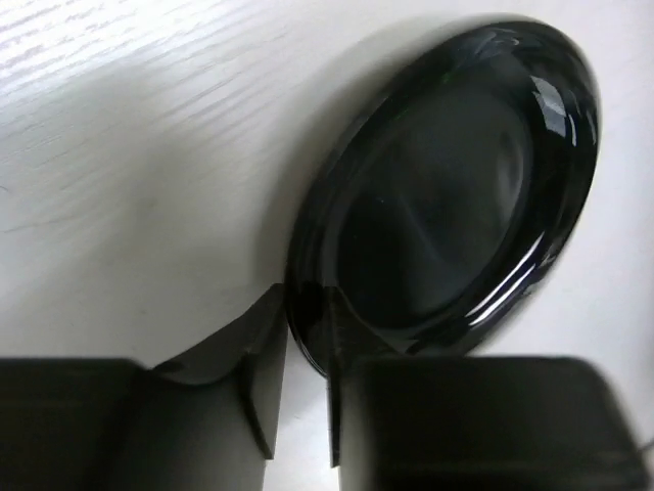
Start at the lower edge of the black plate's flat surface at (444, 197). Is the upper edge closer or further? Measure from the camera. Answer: closer
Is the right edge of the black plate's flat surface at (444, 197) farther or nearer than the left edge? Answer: farther
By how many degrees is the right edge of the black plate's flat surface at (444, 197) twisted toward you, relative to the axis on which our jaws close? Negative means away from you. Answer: -25
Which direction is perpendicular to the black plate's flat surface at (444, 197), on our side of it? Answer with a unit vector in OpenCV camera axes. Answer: (0.43, 0.37, -0.82)
